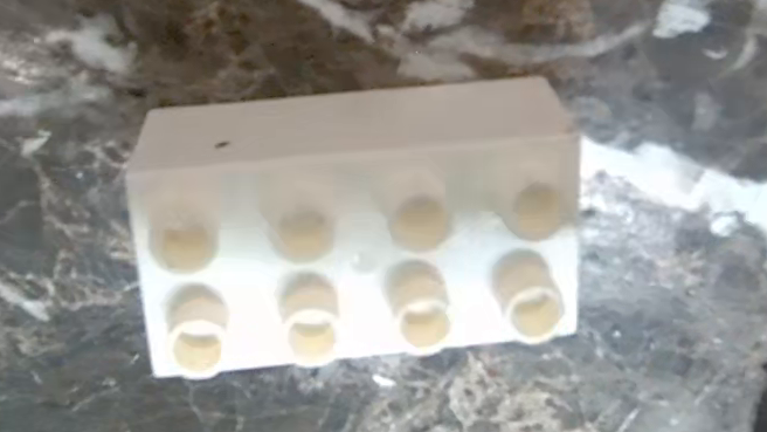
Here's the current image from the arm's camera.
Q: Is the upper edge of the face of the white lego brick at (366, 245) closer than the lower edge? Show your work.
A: Normal (right, down, forward): (0.11, 0.53, -0.84)
Result: Yes
